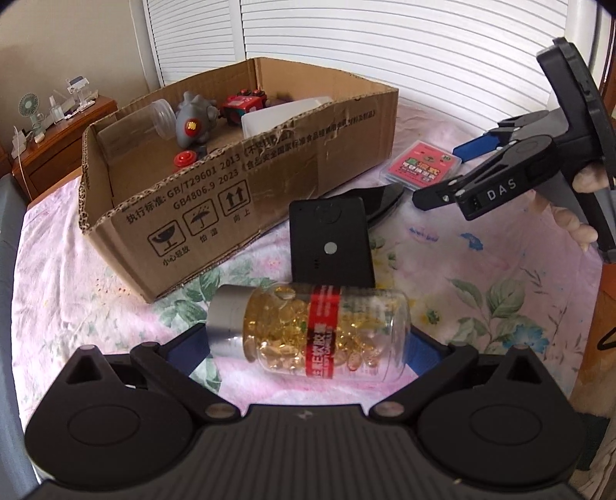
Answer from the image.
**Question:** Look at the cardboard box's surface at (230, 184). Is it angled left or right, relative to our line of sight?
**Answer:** Right.

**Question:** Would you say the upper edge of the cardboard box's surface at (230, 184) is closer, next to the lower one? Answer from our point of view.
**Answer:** Yes.

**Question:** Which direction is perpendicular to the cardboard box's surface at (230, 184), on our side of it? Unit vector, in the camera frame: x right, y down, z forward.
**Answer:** (0.64, 0.57, -0.52)

